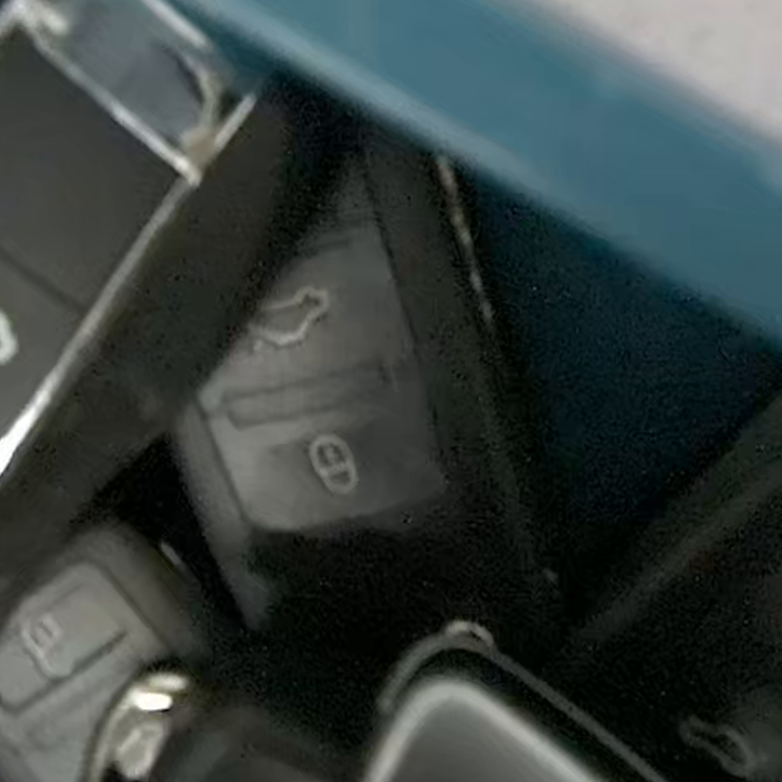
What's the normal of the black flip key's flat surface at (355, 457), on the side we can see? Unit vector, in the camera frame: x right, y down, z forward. (-0.22, 0.38, -0.90)
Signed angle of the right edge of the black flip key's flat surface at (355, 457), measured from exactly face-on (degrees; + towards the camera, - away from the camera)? 16
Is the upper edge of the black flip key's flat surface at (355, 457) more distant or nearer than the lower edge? nearer
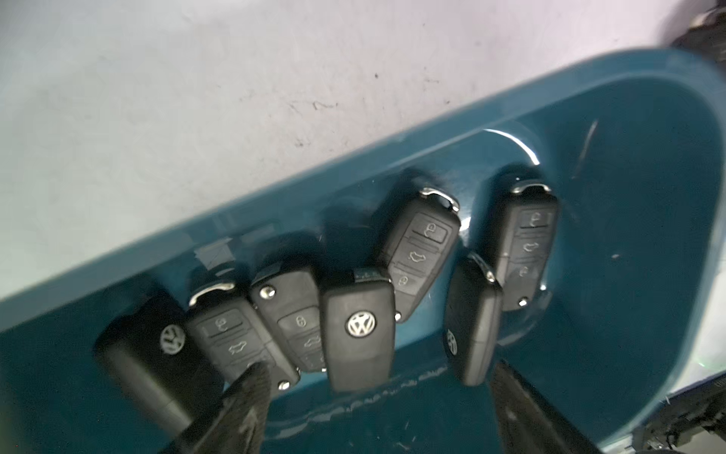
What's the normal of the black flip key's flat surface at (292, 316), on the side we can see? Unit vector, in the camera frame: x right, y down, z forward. (0.09, 0.38, -0.92)
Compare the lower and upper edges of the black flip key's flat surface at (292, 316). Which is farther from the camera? the lower edge
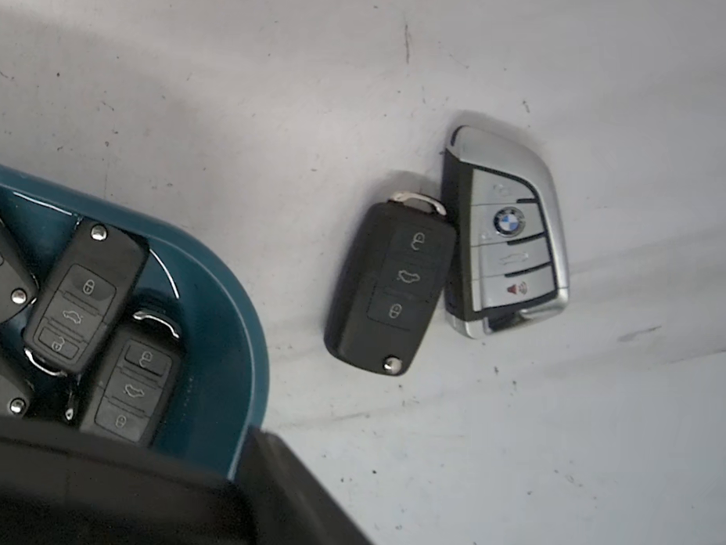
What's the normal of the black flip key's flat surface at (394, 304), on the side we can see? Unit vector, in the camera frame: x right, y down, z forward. (0.42, 0.28, -0.86)
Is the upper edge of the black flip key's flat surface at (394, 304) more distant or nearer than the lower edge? nearer
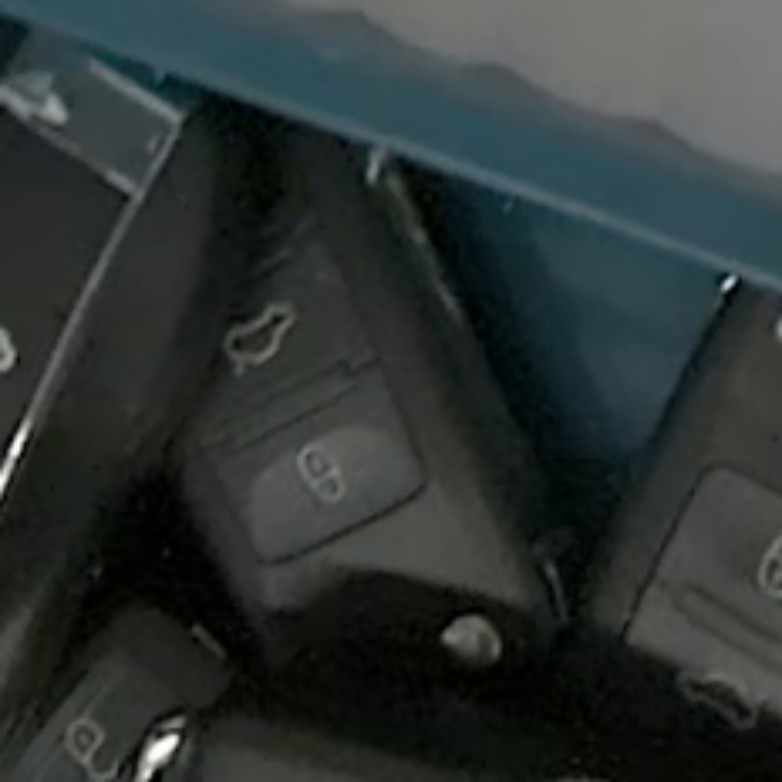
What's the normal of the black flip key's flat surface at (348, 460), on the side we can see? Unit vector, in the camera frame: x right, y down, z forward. (-0.38, 0.19, -0.90)
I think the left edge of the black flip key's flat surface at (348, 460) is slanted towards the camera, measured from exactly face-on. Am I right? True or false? false
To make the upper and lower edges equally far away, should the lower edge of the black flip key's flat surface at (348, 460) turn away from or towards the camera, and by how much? turn it 13 degrees towards the camera
